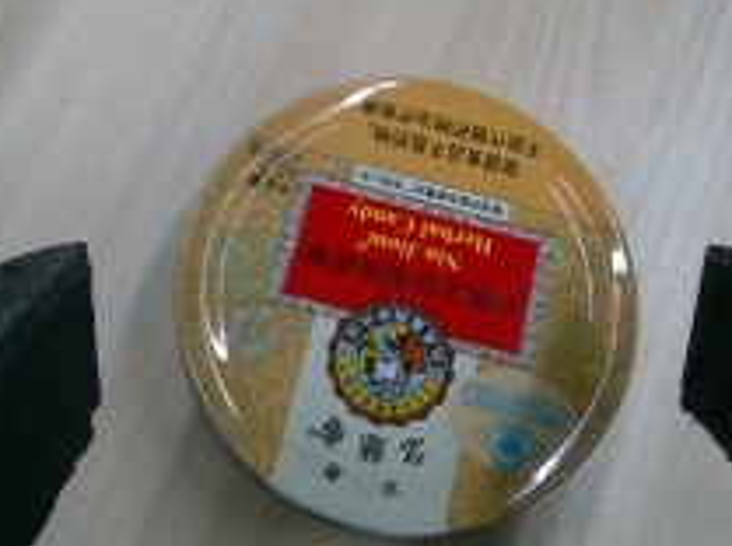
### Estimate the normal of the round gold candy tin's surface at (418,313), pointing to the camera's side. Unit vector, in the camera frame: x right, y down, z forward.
(0.09, -0.23, -0.97)

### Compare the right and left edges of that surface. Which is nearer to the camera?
left

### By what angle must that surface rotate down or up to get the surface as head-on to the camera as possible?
turn it down by 10 deg

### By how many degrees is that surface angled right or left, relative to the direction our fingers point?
right by 3 deg

